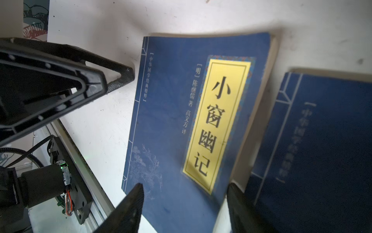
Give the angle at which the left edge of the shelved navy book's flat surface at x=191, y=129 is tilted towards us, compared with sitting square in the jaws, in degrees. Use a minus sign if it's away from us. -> -36
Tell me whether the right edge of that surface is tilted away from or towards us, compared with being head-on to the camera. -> Towards.
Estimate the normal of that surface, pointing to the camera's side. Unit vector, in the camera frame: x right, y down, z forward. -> (-0.58, 0.06, -0.81)
